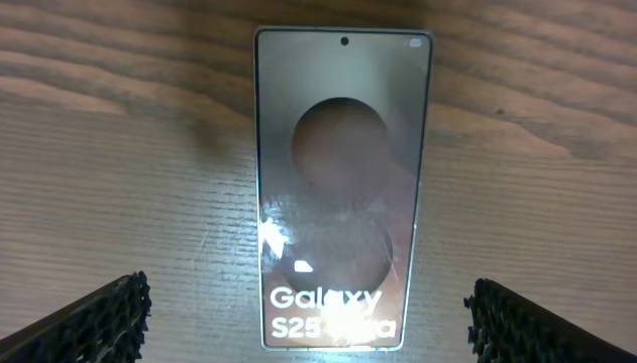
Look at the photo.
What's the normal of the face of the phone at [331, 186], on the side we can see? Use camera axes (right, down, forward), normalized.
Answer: (0.06, 0.26, -0.96)
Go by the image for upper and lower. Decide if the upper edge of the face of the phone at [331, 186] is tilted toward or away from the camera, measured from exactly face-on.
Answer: Toward the camera.
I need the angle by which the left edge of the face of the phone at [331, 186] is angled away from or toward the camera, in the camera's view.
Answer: Toward the camera by 6 degrees.
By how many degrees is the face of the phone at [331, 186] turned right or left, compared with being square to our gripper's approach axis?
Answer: Right by 3 degrees.
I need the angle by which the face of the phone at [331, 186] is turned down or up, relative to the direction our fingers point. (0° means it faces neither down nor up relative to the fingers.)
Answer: Up by 11 degrees.
